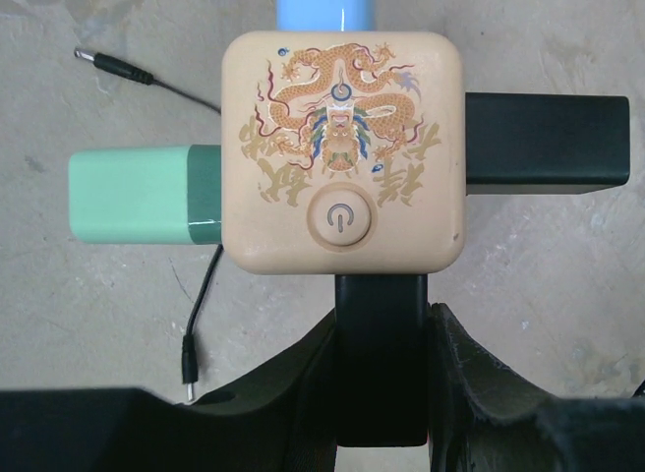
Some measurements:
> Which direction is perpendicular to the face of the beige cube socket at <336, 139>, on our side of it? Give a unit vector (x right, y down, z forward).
(-0.18, -0.02, -0.98)
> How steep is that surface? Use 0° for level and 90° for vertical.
9 degrees
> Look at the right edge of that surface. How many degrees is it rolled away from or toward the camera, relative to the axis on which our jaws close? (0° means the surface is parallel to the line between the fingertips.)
2 degrees away from the camera
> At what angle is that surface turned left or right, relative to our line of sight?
8 degrees left
